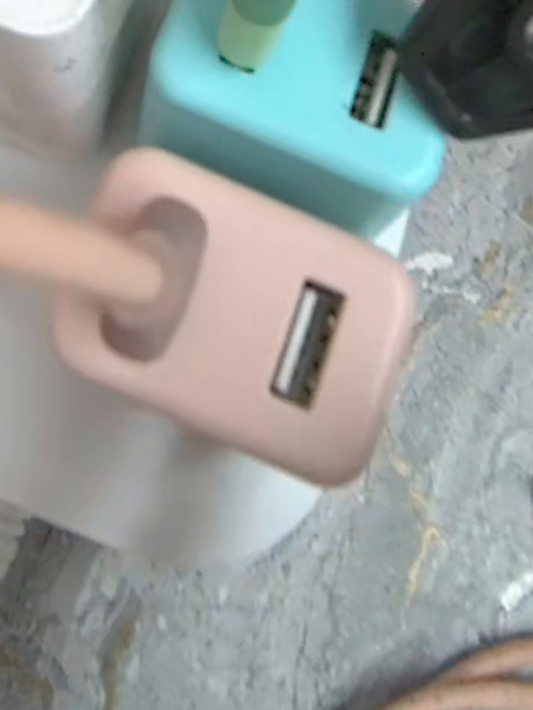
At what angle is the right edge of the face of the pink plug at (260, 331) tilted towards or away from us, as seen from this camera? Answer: 4° away.
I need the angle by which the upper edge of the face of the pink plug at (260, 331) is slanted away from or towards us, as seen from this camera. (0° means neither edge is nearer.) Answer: 6° towards.
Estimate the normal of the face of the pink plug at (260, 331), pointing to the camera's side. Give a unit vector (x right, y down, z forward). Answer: (0.07, 0.12, -0.99)
